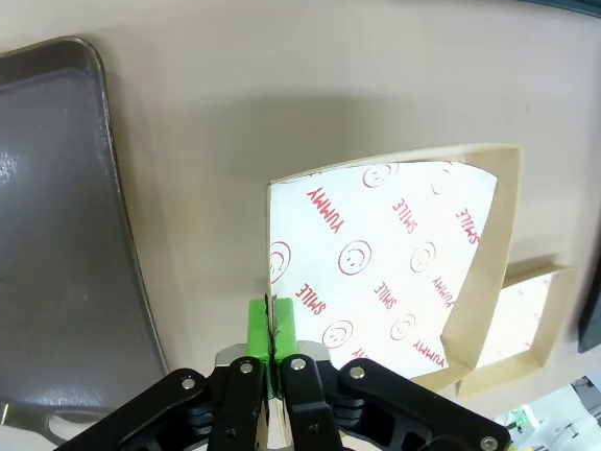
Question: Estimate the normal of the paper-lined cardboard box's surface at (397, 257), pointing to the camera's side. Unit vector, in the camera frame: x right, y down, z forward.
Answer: x=0.31, y=0.38, z=-0.87

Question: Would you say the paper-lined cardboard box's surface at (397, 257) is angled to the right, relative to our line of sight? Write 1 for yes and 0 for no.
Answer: 1

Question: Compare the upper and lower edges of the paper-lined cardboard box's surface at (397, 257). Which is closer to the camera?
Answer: upper

